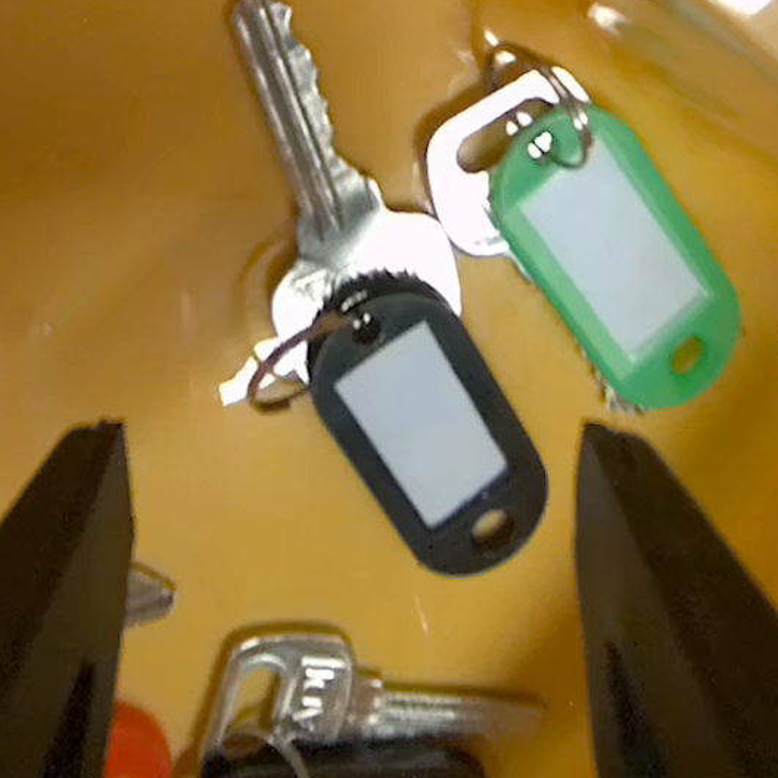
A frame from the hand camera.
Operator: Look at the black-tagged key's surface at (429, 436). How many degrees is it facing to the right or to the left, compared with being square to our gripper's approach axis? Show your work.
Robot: Normal (right, down, forward): x=0.23, y=0.60, z=-0.76
Fingers: x=-0.03, y=-0.77, z=0.64
Result: 11° right.
